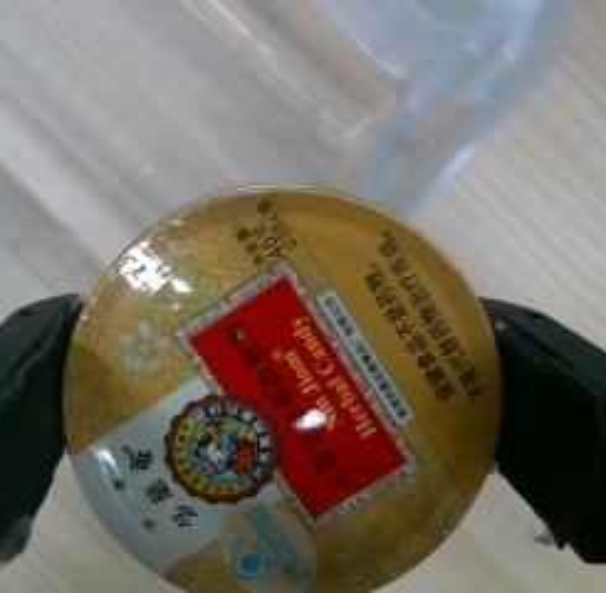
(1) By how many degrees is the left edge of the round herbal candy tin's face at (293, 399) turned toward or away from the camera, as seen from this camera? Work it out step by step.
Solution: Normal (right, down, forward): [0.14, 0.09, -0.99]
Result: Toward the camera by 7°
